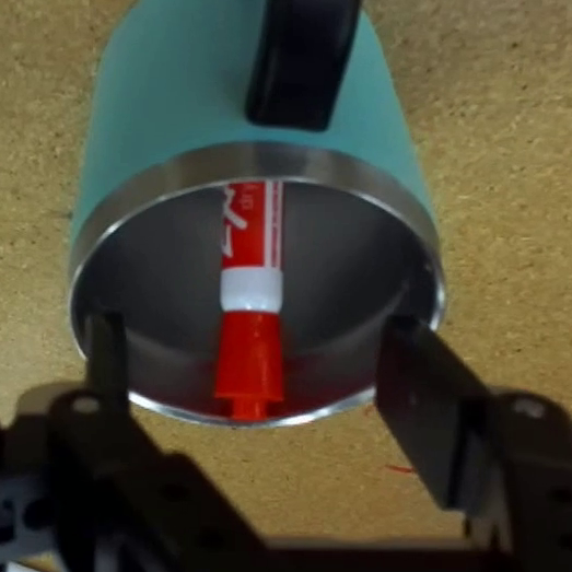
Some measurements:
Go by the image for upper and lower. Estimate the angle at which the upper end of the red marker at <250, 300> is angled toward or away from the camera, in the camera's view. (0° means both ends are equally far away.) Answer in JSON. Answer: {"direction": "away", "degrees": 7}
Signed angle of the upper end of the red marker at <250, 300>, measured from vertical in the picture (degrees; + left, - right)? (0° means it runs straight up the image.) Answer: -1
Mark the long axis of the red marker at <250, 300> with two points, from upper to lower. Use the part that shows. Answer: <252, 182> and <248, 421>
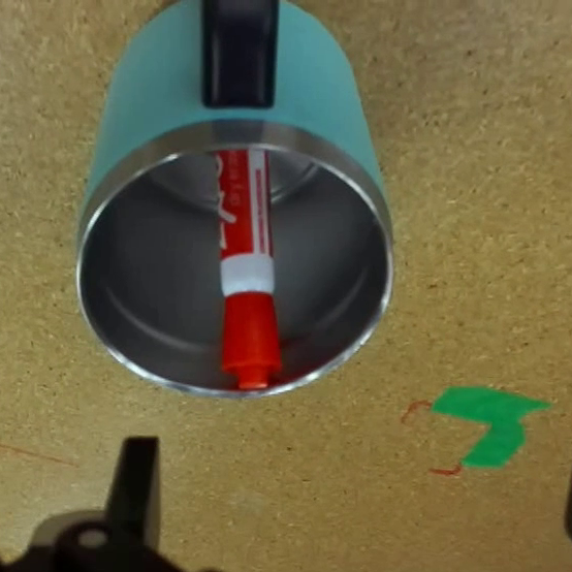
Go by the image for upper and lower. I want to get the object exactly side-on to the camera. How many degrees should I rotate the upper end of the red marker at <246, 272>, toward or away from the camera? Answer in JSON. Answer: {"turn": "toward", "degrees": 14}
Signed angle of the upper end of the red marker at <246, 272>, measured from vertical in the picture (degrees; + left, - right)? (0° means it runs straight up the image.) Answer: 3
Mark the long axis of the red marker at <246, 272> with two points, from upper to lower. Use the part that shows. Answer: <240, 150> and <253, 389>
